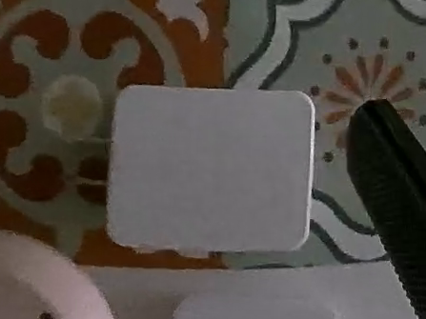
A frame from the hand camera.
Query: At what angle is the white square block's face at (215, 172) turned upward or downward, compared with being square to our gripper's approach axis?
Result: upward by 30 degrees
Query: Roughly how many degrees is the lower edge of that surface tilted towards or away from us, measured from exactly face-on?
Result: away from us by 6 degrees
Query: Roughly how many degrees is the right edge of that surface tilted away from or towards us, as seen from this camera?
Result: away from us by 3 degrees
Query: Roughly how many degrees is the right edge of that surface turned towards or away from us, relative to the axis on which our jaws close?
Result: towards us by 4 degrees
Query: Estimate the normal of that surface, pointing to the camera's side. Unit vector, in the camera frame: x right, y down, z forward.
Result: (0.04, 0.08, -1.00)
